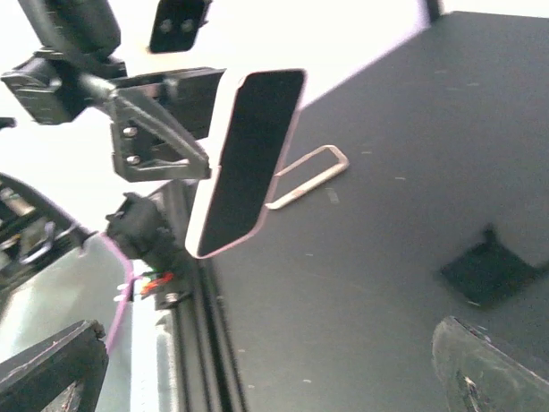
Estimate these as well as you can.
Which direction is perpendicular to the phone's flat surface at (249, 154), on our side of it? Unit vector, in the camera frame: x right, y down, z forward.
[0.71, 0.56, -0.44]

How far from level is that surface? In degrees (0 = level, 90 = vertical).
65 deg

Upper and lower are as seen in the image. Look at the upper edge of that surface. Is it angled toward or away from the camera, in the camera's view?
toward

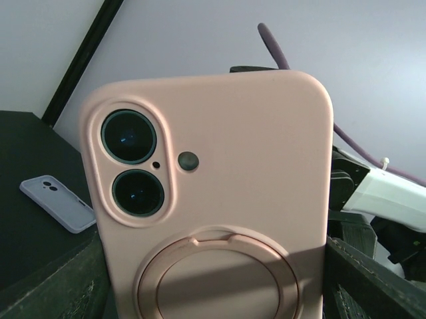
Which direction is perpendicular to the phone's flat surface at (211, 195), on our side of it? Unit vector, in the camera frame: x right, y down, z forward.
[0.02, 0.21, -0.98]

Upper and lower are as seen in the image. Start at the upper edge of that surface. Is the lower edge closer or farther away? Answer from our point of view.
farther away

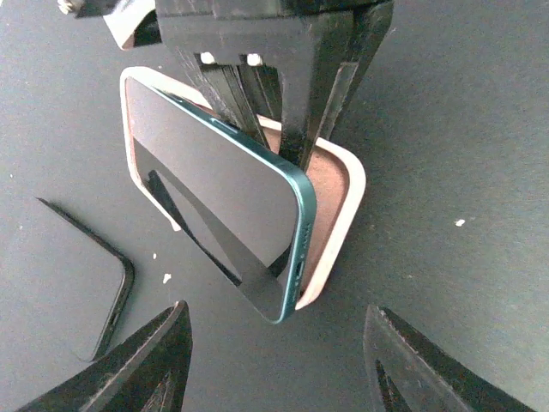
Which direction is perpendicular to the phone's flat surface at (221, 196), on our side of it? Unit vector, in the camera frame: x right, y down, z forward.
[-0.75, 0.30, -0.59]

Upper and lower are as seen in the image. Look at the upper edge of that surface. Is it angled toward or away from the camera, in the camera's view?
toward

